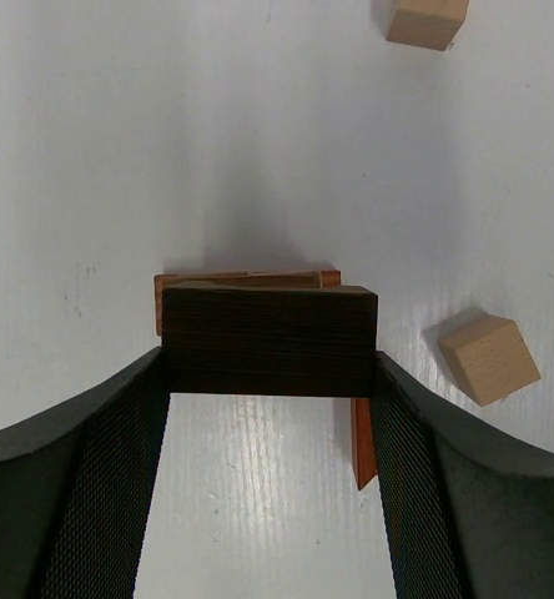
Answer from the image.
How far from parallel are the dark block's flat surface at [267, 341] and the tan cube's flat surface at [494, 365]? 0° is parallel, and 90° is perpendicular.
2 degrees
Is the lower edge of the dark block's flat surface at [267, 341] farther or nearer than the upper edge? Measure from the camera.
farther
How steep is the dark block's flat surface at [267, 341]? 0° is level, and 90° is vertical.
2 degrees
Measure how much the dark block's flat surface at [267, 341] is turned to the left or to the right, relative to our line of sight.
3 degrees left
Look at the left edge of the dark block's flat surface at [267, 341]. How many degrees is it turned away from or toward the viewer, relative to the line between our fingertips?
0 degrees
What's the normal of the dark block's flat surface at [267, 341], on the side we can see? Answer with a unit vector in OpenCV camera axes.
[-0.03, 0.08, -1.00]
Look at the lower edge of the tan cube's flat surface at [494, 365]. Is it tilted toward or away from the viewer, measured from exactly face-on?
away
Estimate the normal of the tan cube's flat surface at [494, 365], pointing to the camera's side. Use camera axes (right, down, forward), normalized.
[-0.06, 0.10, -0.99]
